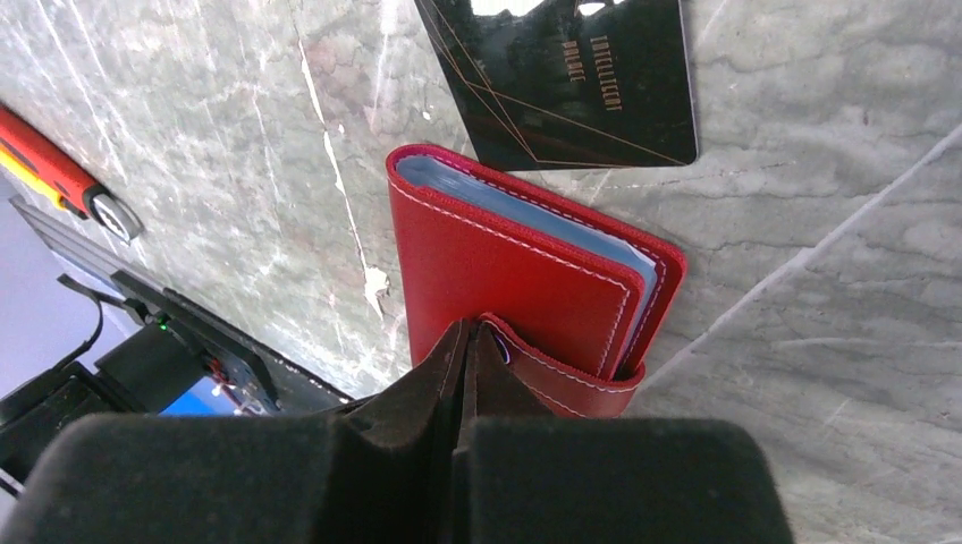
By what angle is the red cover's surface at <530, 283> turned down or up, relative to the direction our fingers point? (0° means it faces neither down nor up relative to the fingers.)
8 deg up
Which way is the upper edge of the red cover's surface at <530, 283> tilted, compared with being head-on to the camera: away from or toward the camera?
Toward
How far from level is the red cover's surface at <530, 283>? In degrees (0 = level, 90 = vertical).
3 deg
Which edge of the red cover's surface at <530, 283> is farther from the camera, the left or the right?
Left
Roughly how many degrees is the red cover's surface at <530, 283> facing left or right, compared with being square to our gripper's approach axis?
32 deg left
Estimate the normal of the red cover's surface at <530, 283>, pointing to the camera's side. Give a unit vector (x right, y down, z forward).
[-0.54, 0.56, -0.62]
